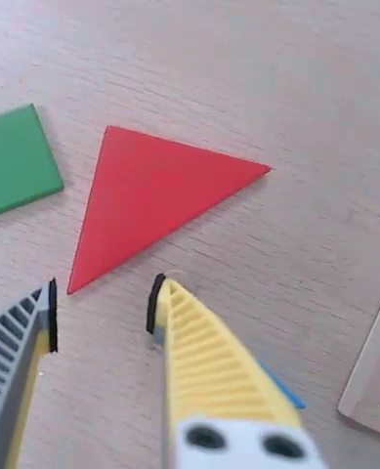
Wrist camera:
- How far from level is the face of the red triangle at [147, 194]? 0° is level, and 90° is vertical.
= 4°
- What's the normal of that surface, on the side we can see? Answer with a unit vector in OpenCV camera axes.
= (0.22, 0.00, -0.98)
